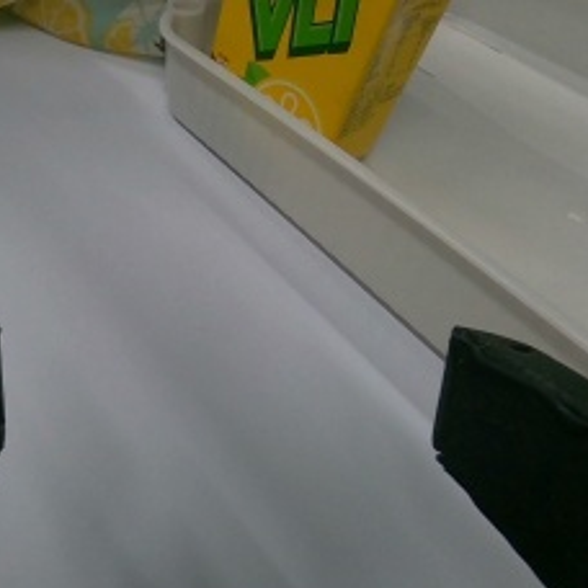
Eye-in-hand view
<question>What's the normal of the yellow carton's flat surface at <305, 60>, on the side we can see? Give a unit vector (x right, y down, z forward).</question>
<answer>x=-0.45, y=0.46, z=-0.77</answer>
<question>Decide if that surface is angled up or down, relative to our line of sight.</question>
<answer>Down</answer>
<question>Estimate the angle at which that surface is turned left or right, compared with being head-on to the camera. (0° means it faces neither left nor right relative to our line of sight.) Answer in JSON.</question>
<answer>{"direction": "left", "degrees": 26}</answer>
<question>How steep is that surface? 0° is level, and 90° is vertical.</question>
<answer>79°</answer>
